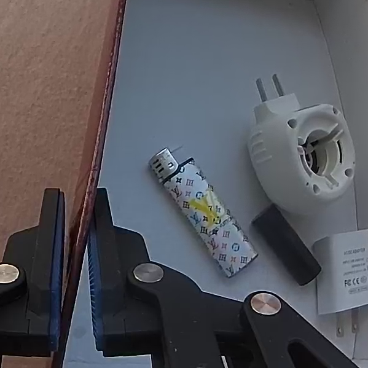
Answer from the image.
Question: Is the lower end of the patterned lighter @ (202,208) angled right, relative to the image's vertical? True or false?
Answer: true

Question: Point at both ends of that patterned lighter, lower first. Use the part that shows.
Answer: (244,266) and (159,151)

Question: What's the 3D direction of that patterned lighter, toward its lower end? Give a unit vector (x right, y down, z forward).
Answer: [0.60, 0.80, -0.06]

